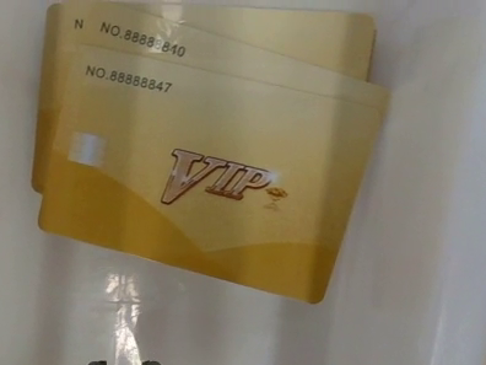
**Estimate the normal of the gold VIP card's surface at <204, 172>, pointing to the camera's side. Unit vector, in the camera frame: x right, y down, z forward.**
(0.04, -0.05, -1.00)

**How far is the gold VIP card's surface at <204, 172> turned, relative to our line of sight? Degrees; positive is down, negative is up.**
-4

